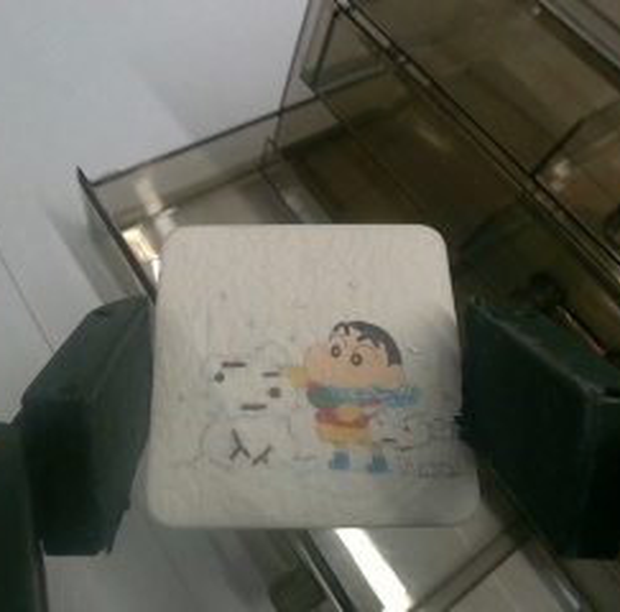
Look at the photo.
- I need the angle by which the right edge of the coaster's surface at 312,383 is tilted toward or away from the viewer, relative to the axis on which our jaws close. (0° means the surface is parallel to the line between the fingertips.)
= toward by 1°
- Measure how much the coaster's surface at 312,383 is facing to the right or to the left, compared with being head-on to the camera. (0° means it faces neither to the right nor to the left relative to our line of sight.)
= right by 5°
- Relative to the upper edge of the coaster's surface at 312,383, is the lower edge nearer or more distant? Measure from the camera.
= nearer
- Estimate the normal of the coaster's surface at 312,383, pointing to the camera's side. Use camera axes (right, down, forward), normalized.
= [0.08, -0.35, -0.93]
